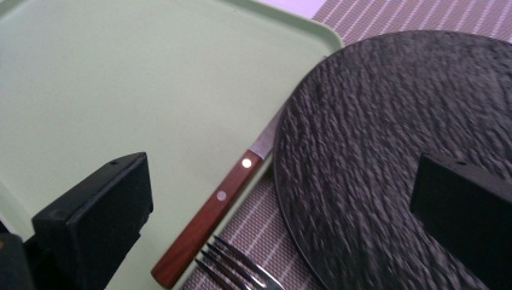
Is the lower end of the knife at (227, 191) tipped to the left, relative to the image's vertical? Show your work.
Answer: Ends: lower (159, 283); upper (287, 111)
Result: yes
